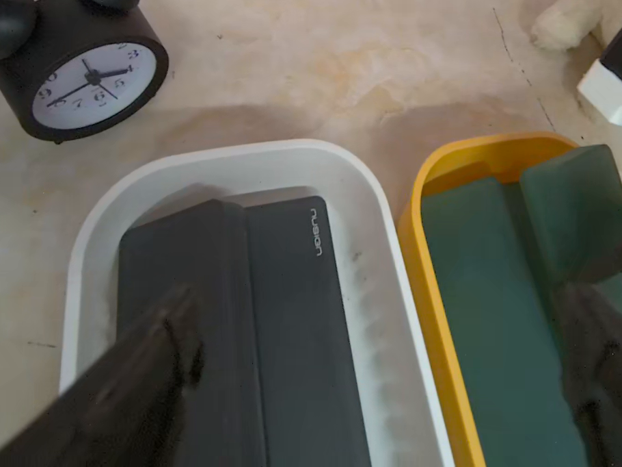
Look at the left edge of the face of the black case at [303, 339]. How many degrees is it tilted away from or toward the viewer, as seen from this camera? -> 13° toward the viewer.
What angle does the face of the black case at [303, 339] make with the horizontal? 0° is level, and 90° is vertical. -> 3°.
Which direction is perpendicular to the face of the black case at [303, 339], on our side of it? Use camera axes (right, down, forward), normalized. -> (0.24, -0.26, -0.94)
